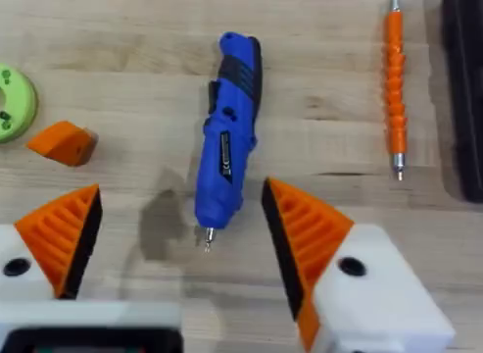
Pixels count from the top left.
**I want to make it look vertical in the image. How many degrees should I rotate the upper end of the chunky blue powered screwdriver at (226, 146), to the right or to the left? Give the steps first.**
Ends: upper (247, 34); lower (207, 251)
Result: Turn it left by 11°.

